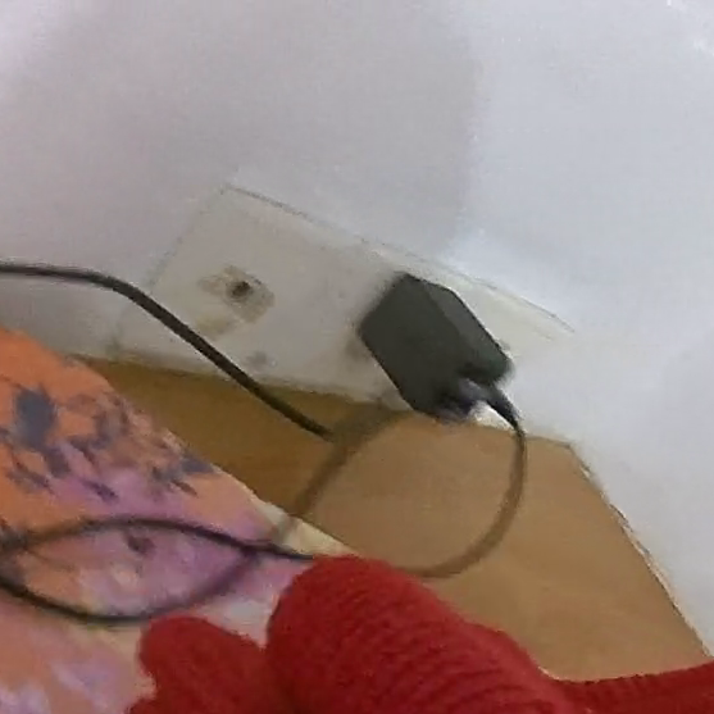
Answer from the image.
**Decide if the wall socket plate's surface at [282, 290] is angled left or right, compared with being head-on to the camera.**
right

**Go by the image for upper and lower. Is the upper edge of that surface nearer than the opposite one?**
yes

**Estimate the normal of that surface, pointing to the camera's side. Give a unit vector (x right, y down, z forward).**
[0.47, 0.63, -0.63]

